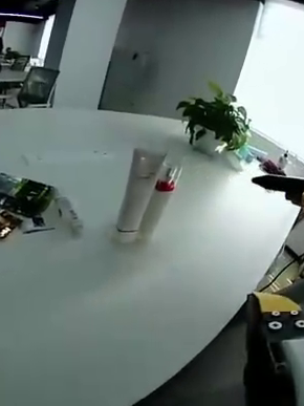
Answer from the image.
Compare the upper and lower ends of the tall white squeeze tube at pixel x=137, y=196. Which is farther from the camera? the lower end
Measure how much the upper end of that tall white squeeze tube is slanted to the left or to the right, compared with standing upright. 2 deg to the left
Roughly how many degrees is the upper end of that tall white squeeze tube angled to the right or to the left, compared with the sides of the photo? 17 deg to the right
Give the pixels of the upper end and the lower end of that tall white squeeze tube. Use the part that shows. x=151, y=150 and x=122, y=242
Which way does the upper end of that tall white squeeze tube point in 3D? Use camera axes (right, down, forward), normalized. x=0.29, y=-0.82, z=-0.49
